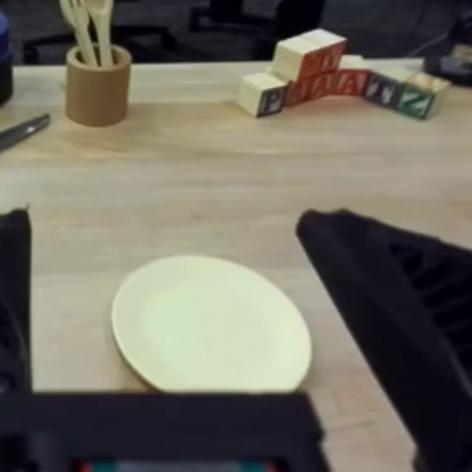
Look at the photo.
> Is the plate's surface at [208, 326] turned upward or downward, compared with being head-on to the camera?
upward
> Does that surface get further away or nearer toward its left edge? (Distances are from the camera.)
nearer
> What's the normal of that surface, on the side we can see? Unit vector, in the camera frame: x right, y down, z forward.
[0.18, -0.76, -0.62]
